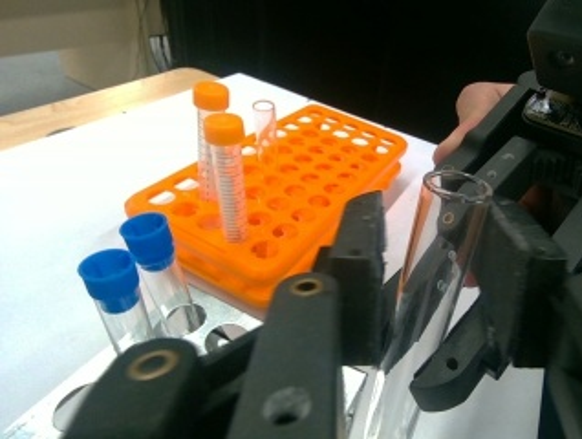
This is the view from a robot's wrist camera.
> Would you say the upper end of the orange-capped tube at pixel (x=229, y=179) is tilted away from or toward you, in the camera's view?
Toward me
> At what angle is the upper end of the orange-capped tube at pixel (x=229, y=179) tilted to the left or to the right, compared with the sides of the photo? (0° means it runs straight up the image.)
To the left by 6°
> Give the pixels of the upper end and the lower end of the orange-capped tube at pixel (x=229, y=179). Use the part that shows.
(x=222, y=114) and (x=236, y=242)
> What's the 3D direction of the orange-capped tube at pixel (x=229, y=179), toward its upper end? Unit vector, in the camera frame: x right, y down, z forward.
[0.00, -0.78, -0.63]
